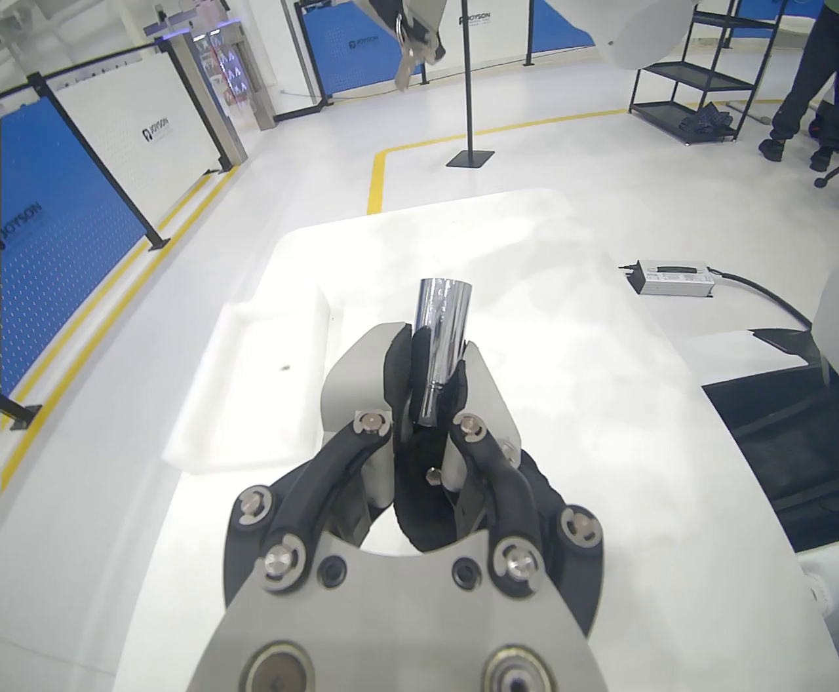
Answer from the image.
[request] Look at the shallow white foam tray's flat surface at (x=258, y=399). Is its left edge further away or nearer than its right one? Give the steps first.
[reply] Normal (right, down, forward): (-0.11, -0.63, -0.77)
Result: further away
